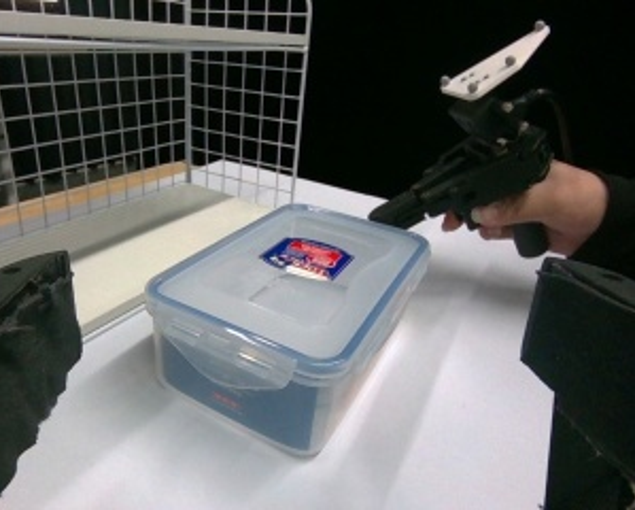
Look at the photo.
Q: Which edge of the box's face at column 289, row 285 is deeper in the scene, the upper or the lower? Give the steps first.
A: Normal (right, down, forward): [0.12, -0.89, -0.45]
Result: Upper
